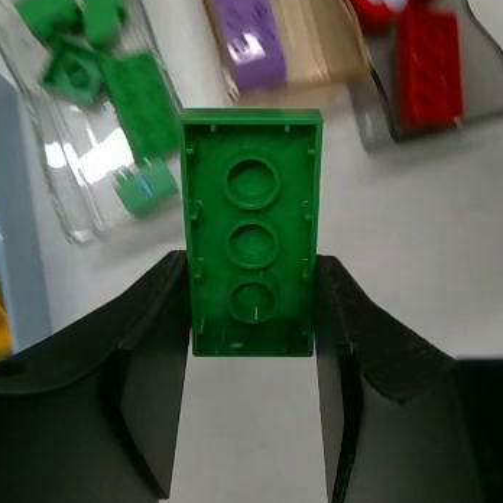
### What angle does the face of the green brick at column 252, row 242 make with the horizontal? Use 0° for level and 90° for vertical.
22 degrees.

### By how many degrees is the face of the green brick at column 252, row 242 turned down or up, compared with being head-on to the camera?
21 degrees down.

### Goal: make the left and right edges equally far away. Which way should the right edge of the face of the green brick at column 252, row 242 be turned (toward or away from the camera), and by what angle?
Turn it 1 degree away from the camera.

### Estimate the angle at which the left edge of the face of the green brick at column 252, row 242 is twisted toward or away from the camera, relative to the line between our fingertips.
1 degree toward the camera.

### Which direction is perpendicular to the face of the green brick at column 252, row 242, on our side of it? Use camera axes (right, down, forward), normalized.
[-0.02, 0.38, -0.92]

